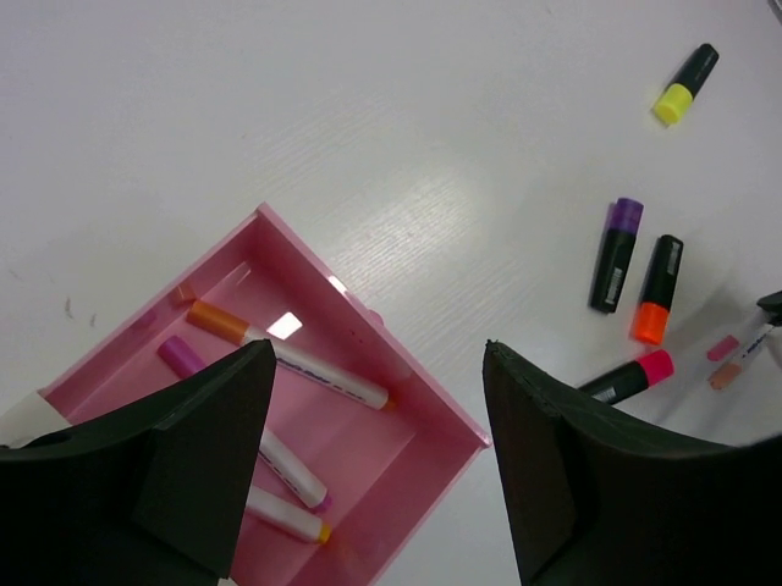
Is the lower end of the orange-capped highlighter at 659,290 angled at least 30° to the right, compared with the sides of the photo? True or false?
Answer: false
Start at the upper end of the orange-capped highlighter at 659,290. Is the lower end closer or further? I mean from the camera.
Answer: closer
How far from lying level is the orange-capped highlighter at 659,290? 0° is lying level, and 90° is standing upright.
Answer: 0°
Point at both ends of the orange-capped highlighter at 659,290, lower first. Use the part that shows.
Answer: 646,343 and 672,235
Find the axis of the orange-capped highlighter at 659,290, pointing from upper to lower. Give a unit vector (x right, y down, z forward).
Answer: [-0.34, 0.92, -0.21]
